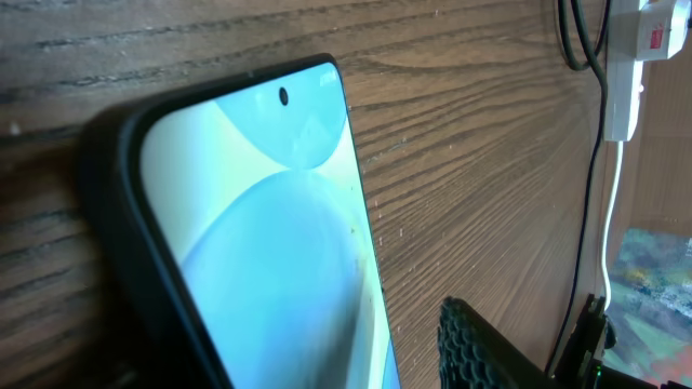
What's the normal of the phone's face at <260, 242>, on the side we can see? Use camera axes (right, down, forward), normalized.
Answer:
x=0.77, y=0.07, z=-0.63
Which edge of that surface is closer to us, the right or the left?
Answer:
left
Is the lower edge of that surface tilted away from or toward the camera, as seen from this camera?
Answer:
away
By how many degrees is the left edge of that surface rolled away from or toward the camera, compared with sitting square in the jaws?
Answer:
toward by 51 deg
